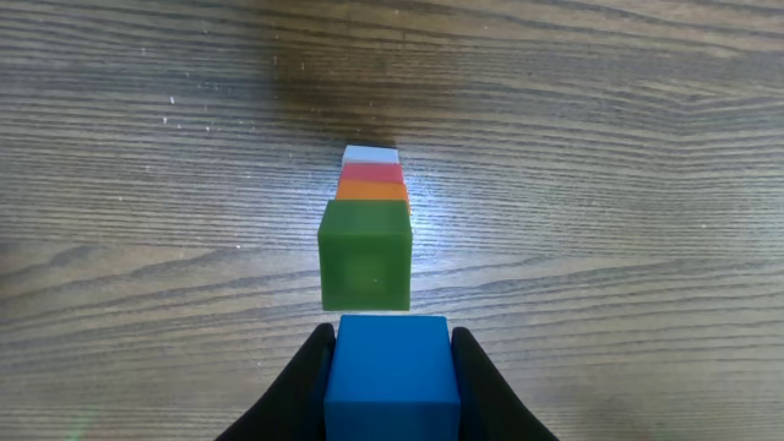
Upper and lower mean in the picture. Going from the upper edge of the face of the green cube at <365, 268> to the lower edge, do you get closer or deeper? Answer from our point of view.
deeper
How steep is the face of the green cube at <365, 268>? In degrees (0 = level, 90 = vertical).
2°
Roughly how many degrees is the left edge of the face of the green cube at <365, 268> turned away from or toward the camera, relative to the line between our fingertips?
toward the camera by 3°
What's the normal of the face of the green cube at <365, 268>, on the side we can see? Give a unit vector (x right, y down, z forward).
[0.05, 0.33, -0.94]
